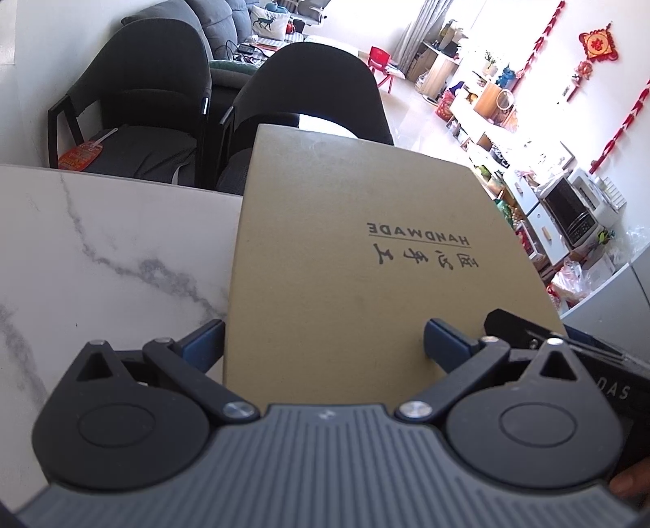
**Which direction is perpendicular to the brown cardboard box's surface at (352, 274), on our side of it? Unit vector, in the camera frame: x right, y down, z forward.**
(0.23, -0.60, -0.77)

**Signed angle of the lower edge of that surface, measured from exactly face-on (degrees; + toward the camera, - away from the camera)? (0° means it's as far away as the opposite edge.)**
37

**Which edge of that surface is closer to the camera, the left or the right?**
left

